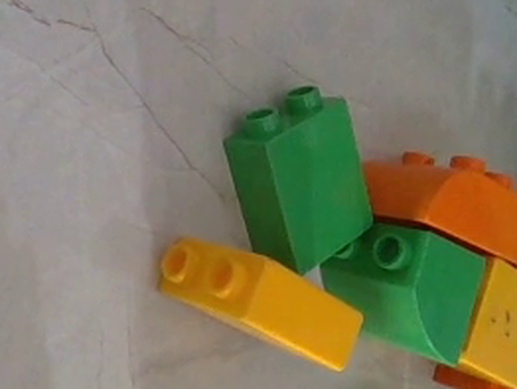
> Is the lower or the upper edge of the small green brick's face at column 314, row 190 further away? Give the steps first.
Normal (right, down, forward): x=0.69, y=0.11, z=-0.72
Result: Lower
